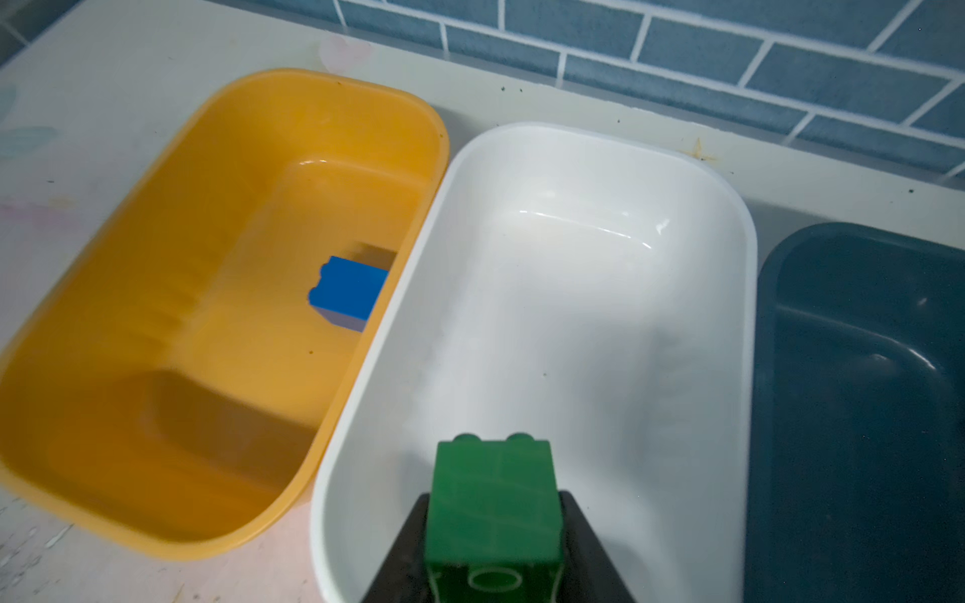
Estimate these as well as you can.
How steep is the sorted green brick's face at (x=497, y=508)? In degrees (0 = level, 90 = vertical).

23 degrees

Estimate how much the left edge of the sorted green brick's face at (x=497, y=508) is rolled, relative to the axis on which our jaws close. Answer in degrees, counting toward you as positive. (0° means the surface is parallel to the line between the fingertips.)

0

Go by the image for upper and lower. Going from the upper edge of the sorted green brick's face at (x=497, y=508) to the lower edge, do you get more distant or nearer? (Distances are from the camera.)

Nearer

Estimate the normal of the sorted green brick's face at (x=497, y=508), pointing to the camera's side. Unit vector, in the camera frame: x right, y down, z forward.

x=-0.02, y=-0.74, z=-0.68

